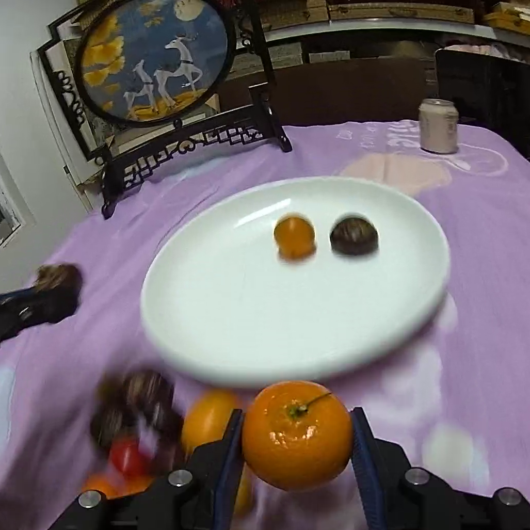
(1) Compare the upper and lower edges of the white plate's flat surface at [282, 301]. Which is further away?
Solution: upper
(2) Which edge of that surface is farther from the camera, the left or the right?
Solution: left
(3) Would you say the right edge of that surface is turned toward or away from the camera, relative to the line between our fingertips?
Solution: toward
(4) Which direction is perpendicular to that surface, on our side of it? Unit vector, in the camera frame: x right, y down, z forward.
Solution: [-0.25, -0.76, -0.60]
